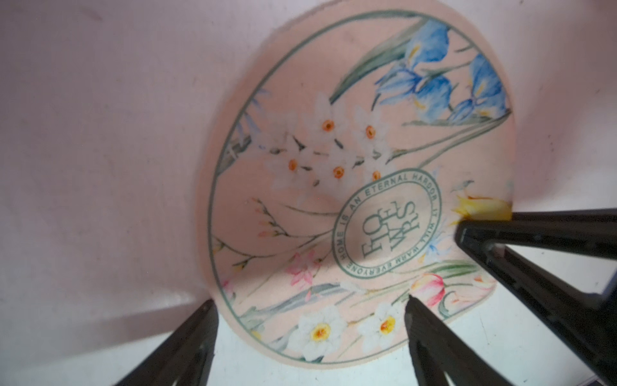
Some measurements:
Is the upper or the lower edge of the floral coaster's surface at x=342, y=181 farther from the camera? lower
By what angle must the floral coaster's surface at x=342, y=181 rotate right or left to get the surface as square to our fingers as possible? turn it 17 degrees left
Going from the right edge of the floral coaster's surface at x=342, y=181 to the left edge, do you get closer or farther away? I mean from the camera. closer
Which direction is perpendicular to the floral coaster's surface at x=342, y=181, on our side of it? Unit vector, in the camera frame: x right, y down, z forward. (0.29, 0.31, -0.91)
